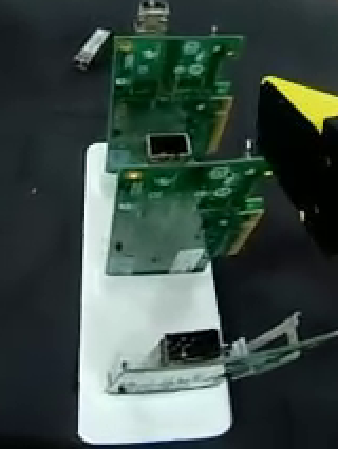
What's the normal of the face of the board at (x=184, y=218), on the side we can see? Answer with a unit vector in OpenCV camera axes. x=0.11, y=0.88, z=-0.45
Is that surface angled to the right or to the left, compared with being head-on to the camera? to the right
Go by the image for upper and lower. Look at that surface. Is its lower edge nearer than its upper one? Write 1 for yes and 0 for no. 0
